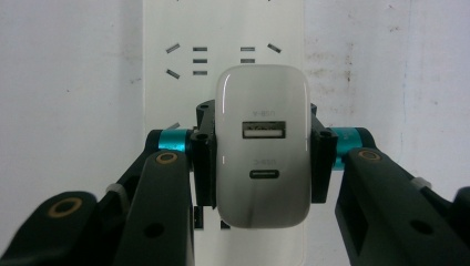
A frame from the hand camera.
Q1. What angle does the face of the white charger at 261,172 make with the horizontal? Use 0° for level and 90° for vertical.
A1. 4 degrees

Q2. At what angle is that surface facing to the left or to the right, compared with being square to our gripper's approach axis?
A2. 0 degrees

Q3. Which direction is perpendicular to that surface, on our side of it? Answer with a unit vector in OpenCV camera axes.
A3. [0.00, 0.06, -1.00]

